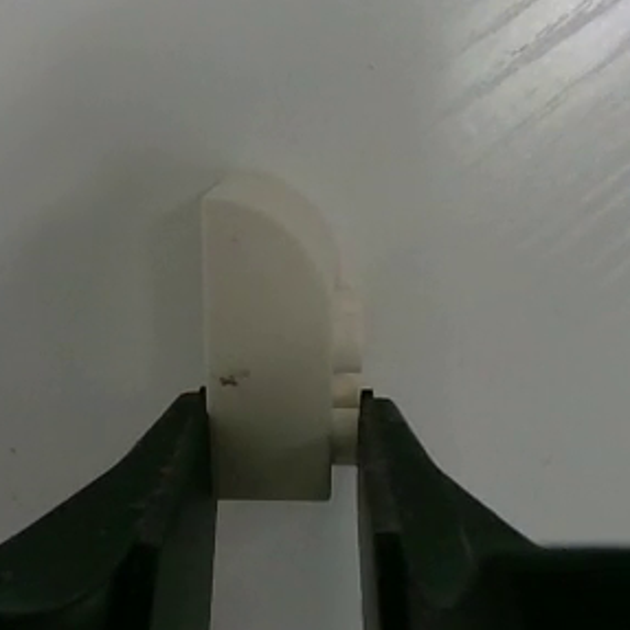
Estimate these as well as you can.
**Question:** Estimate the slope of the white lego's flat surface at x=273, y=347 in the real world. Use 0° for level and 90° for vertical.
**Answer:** 0 degrees

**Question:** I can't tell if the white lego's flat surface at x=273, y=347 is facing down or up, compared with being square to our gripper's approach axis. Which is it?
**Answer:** up

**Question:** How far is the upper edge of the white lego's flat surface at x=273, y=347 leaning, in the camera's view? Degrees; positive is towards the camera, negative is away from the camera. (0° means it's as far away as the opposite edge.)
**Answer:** 18

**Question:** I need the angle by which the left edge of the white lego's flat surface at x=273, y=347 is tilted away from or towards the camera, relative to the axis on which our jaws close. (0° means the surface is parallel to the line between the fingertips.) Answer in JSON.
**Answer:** {"direction": "away", "degrees": 4}

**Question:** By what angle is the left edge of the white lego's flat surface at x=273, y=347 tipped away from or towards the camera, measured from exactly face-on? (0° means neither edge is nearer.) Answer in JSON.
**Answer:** {"direction": "away", "degrees": 8}

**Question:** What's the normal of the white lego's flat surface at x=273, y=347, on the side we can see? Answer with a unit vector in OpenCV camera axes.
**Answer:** [-0.08, 0.27, -0.96]

